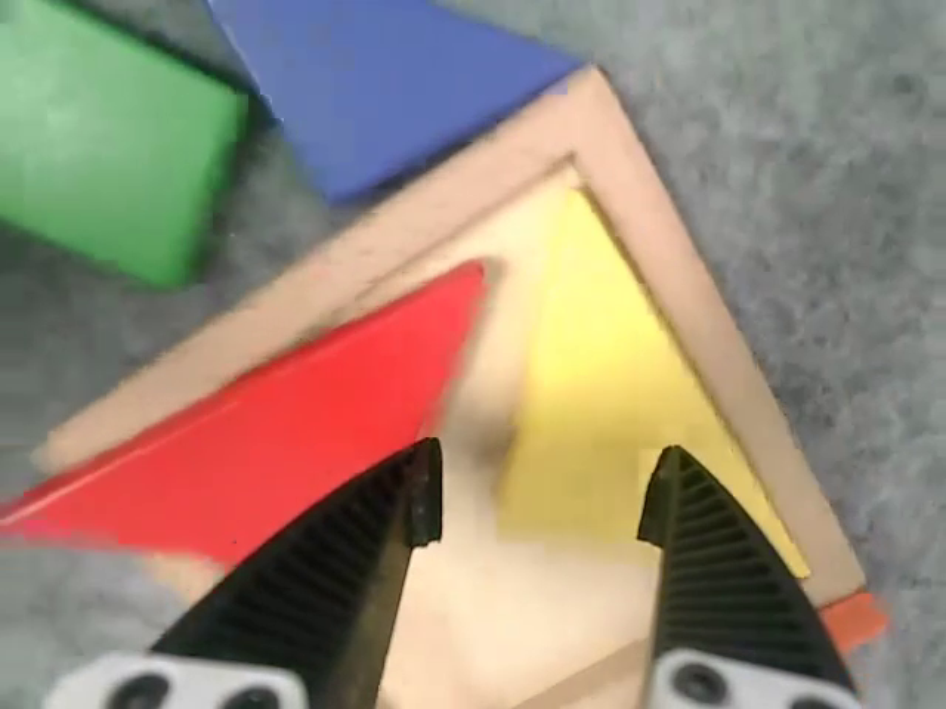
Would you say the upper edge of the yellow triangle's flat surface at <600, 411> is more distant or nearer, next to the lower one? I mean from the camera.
Nearer.

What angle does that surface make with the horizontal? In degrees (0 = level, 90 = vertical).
1 deg.

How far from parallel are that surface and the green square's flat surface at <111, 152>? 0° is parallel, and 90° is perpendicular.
2 deg.

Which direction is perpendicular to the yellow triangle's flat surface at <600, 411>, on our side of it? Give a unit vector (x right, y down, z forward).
x=0.06, y=0.33, z=-0.94

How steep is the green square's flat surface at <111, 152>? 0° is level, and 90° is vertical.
2 deg.

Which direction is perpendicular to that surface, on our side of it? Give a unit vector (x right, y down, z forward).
x=0.08, y=0.32, z=-0.94

